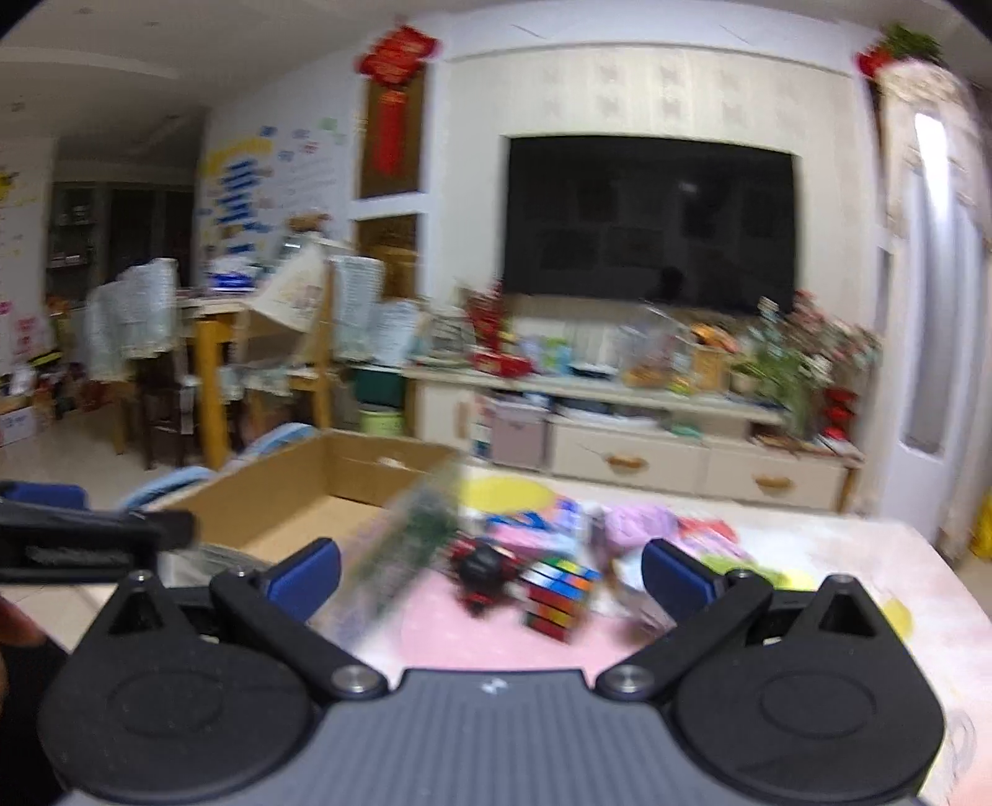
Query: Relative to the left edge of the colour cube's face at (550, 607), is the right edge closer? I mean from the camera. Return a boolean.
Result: True
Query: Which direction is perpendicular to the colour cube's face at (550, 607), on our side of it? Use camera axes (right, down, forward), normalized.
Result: [-0.50, 0.03, -0.86]
